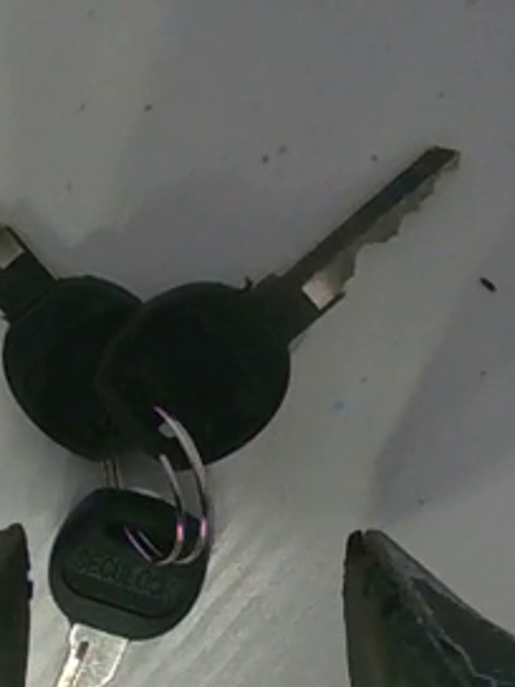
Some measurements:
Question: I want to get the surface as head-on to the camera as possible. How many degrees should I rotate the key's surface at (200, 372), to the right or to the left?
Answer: Turn it 2 degrees to the right

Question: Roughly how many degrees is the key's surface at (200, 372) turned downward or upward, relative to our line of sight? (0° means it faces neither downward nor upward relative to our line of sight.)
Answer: 14 degrees downward

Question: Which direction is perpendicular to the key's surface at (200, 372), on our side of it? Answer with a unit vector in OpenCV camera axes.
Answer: [0.01, 0.22, -0.97]

